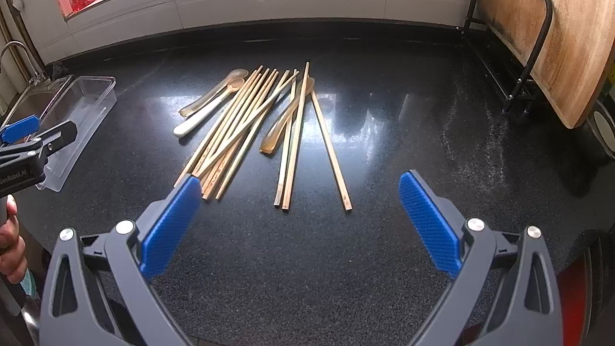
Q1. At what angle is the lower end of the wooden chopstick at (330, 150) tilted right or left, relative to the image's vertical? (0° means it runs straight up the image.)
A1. Right by 17 deg

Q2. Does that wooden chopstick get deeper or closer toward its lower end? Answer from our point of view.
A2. Closer

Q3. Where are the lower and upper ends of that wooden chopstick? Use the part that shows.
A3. (349, 210) and (311, 90)

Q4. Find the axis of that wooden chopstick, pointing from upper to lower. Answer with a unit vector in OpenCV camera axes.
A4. (0.19, 0.85, -0.50)

